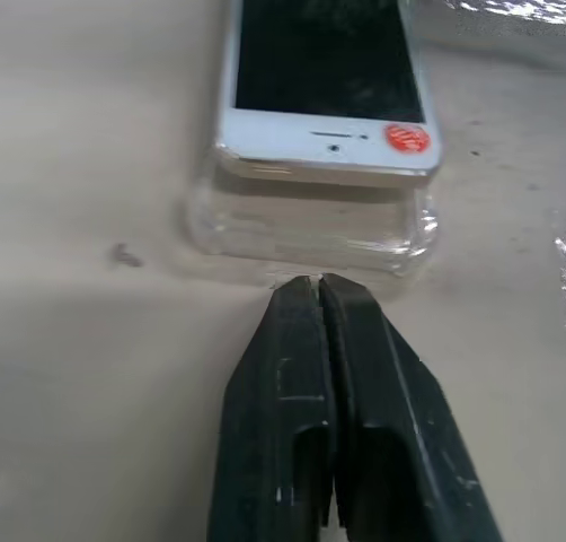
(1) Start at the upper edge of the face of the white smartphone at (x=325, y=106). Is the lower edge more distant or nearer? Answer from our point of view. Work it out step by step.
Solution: Normal (right, down, forward): (0.11, -0.49, -0.87)
Result: Nearer.
